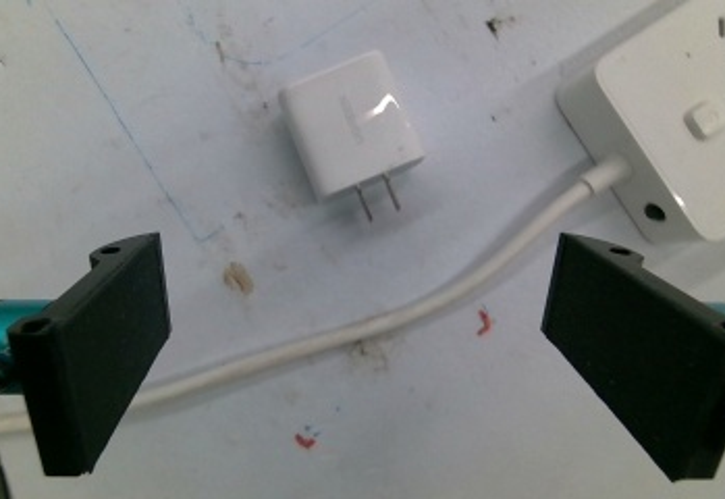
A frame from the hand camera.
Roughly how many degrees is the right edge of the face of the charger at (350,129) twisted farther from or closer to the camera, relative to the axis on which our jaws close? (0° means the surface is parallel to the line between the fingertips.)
2 deg closer
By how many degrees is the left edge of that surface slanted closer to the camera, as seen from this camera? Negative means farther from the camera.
2
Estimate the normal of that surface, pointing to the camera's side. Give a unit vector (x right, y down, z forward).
(0.07, -0.04, -1.00)
